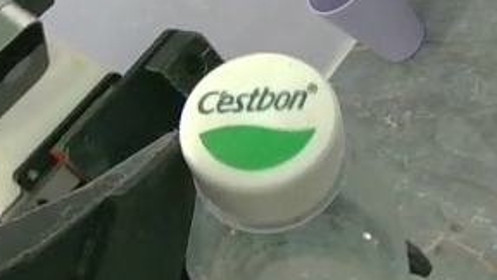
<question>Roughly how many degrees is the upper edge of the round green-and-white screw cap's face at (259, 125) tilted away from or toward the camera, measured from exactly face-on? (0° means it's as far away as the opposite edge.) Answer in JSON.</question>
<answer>{"direction": "away", "degrees": 24}</answer>
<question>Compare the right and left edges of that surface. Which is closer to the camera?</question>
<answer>right</answer>
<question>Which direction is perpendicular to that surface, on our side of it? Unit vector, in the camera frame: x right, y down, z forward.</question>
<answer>x=-0.17, y=-0.38, z=-0.91</answer>
